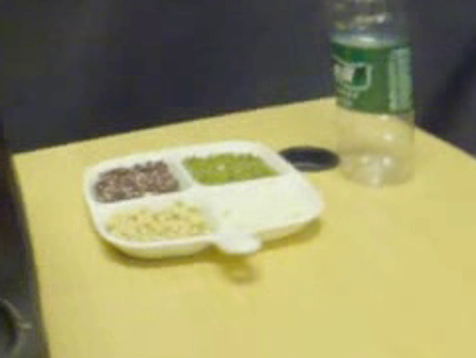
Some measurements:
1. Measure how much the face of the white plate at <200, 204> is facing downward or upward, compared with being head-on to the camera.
62 degrees up.
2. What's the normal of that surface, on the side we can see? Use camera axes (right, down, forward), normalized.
(-0.03, -0.90, -0.43)
